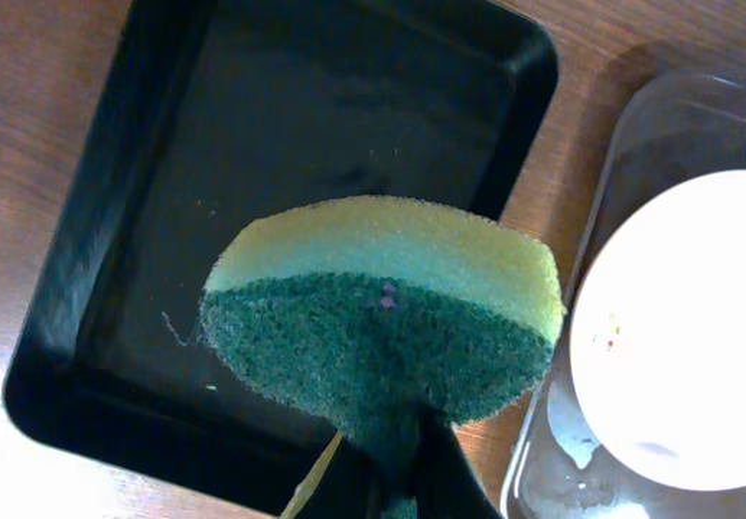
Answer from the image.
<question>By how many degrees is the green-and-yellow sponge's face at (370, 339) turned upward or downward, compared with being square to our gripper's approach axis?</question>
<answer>12 degrees downward</answer>
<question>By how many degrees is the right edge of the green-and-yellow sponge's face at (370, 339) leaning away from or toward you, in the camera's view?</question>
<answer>8 degrees toward me</answer>
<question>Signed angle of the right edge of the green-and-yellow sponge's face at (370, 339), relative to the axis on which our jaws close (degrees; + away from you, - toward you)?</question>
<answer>-2</answer>
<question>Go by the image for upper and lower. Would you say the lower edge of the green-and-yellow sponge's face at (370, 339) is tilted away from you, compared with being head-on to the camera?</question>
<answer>yes</answer>
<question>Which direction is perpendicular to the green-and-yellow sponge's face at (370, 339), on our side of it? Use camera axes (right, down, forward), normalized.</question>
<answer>(-0.09, 0.61, -0.79)</answer>
